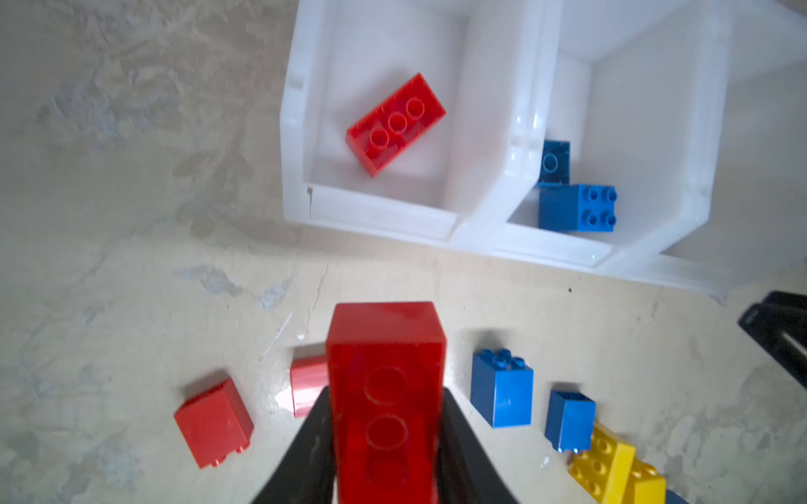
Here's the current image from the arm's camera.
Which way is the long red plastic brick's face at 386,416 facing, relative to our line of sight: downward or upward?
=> downward
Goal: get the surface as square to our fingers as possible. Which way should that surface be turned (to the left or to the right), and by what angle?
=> turn it 2 degrees to the left
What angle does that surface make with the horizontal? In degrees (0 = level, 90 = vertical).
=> 15 degrees
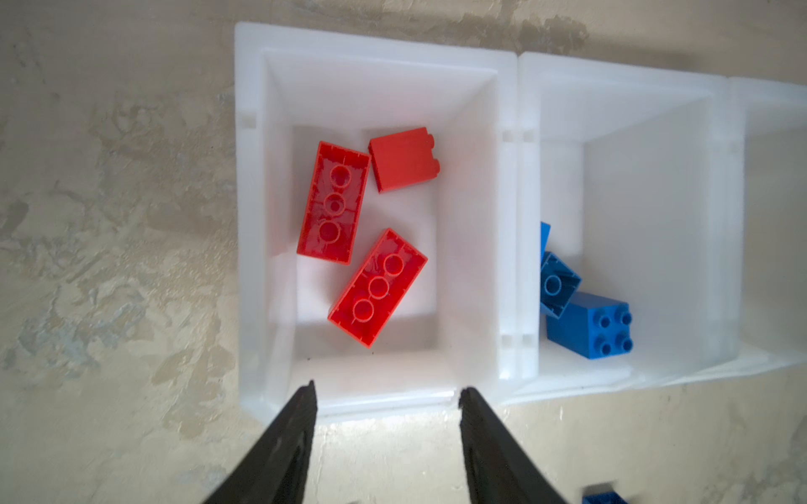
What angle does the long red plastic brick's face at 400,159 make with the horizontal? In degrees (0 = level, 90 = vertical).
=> 1 degree
